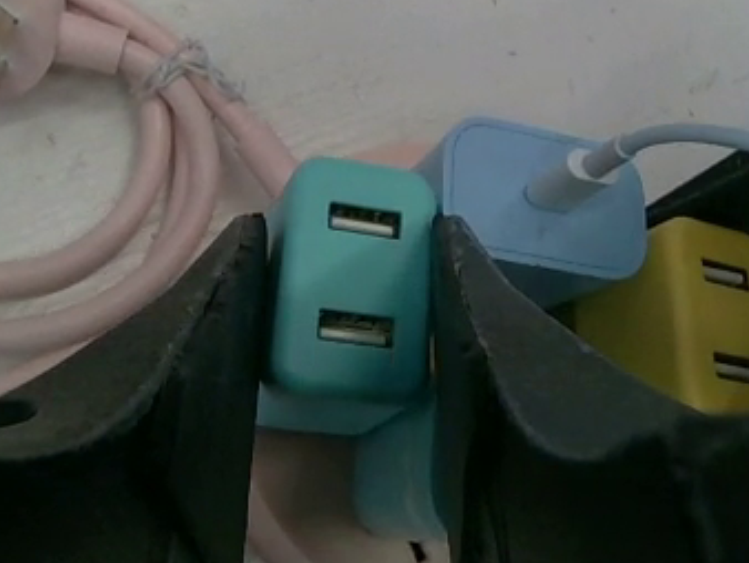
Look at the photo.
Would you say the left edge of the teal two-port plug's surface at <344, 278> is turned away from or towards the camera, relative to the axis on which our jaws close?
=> towards the camera
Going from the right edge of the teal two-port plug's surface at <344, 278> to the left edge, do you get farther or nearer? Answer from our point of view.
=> nearer
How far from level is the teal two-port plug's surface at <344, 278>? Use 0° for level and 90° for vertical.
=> 8°
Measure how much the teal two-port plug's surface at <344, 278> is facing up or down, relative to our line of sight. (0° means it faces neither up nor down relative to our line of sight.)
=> 10° up
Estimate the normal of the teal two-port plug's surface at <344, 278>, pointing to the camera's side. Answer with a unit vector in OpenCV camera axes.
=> [0.21, -0.16, -0.96]
